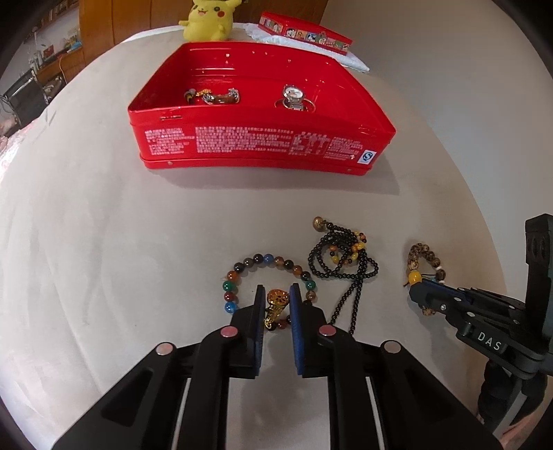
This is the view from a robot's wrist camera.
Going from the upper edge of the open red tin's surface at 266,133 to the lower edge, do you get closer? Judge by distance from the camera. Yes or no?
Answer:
No.
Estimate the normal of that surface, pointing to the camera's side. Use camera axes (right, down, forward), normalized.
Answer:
[0.13, 0.87, -0.47]
